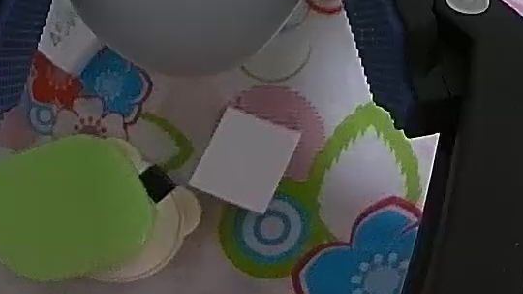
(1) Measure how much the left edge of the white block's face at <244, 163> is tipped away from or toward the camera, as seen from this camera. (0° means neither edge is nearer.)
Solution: 1 degree away
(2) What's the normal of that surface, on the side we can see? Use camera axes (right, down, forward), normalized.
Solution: x=0.01, y=-0.02, z=-1.00
